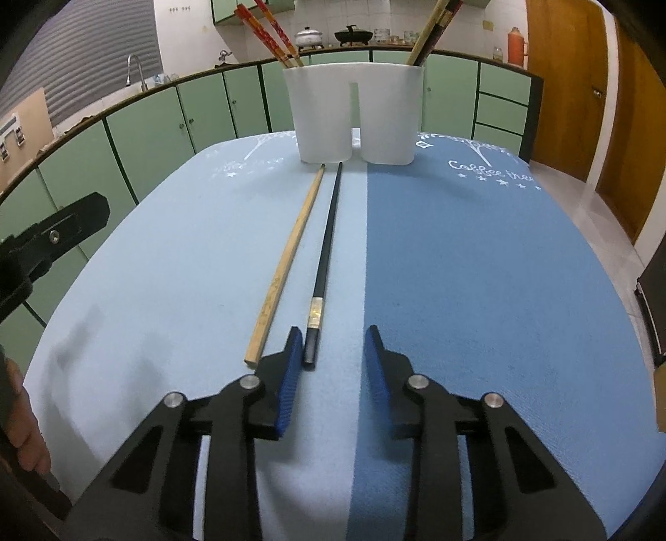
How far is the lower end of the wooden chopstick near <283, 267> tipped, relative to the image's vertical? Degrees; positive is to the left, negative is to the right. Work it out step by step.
Ends: lower <249, 367>; upper <323, 168>
Result: 20
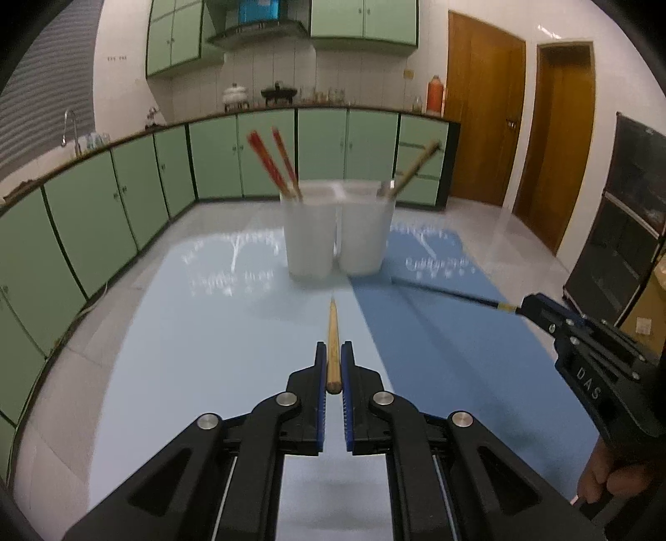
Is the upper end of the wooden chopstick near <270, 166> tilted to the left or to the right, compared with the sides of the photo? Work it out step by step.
Ends: upper <250, 132>; lower <289, 199>
Result: to the left
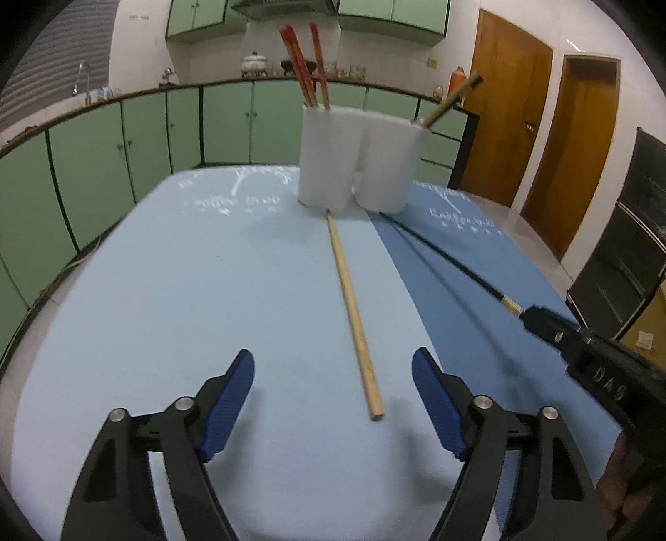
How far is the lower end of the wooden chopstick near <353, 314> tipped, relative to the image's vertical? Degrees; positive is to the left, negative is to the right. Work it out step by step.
Ends: lower <378, 419>; upper <327, 209>
Result: -14
